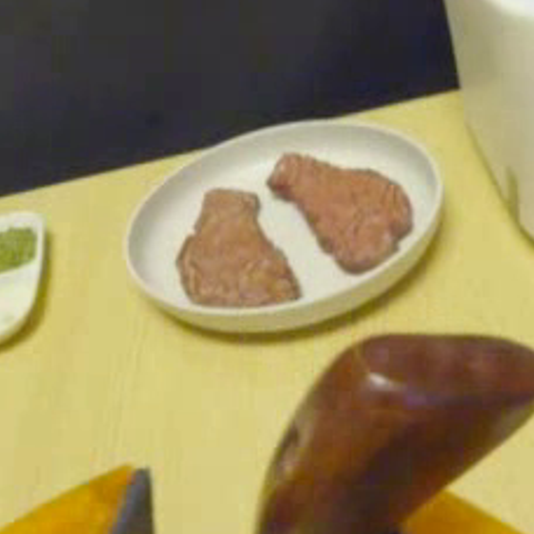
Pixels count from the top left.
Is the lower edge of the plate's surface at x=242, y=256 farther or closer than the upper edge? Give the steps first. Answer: Normal (right, down, forward): [-0.29, -0.69, -0.67]
Result: Closer.
